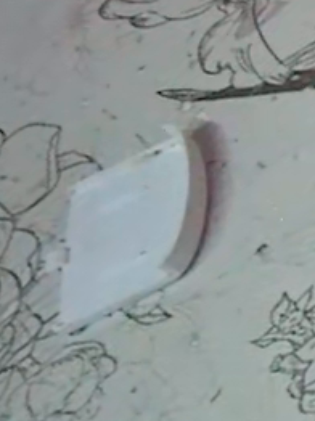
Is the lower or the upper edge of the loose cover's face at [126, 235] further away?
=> Upper.
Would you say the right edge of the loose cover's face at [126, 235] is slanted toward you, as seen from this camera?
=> Yes.
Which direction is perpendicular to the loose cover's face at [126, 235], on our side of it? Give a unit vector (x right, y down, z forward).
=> [-0.66, -0.46, -0.59]
